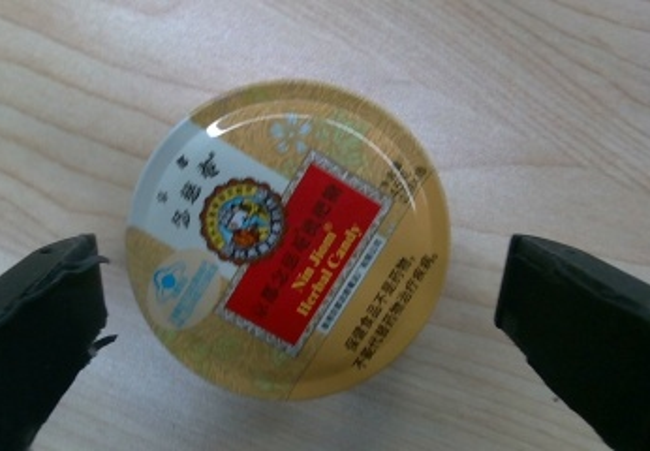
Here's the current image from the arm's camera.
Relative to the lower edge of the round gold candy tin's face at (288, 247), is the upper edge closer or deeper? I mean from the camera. closer
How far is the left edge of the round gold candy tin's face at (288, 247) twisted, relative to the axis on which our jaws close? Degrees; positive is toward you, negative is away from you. 2
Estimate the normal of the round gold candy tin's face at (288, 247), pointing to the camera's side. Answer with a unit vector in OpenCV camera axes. (0.18, 0.14, -0.97)
